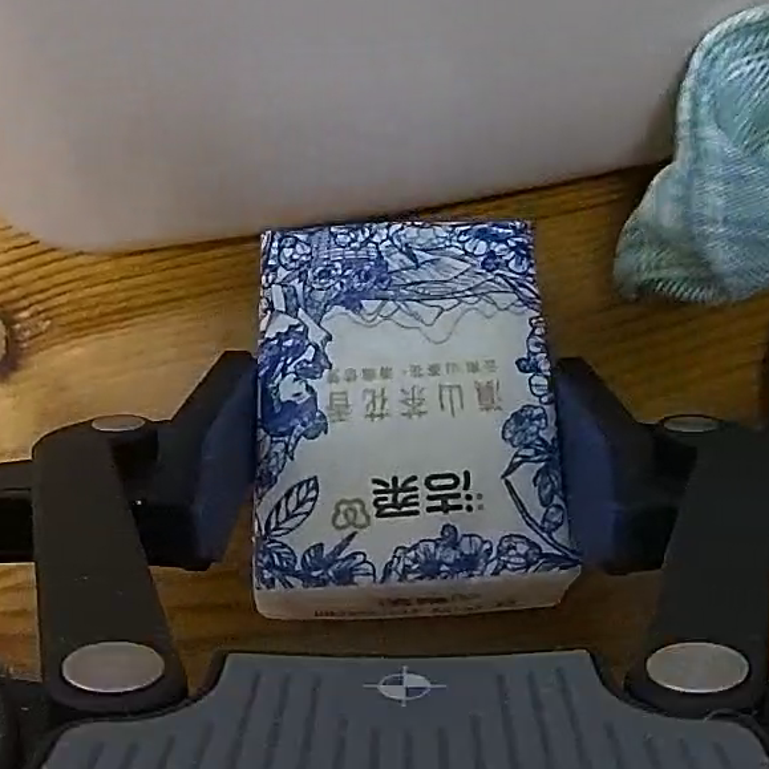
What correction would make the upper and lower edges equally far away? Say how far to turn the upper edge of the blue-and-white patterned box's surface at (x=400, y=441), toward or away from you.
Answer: turn it 19° toward me
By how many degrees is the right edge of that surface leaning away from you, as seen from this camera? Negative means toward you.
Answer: -2
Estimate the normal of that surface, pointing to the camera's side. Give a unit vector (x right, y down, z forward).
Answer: [-0.04, -0.39, -0.92]
